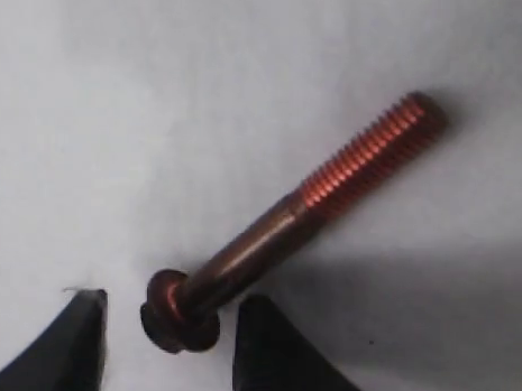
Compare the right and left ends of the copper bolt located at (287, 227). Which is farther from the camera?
left
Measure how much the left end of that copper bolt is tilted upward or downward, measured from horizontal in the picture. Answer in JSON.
{"direction": "down", "degrees": 39}
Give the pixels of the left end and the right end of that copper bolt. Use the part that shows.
(150, 338) and (438, 106)
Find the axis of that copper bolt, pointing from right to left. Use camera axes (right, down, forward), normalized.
x=-0.69, y=0.62, z=0.38
